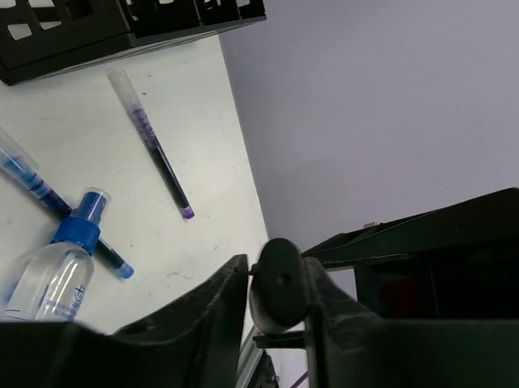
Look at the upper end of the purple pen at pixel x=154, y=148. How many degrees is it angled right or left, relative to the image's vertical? 27° left
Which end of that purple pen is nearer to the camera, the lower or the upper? the upper end
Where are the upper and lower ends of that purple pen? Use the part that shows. x=115, y=69 and x=189, y=218
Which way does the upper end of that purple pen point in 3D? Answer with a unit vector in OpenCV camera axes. x=-0.30, y=-0.84, z=-0.46
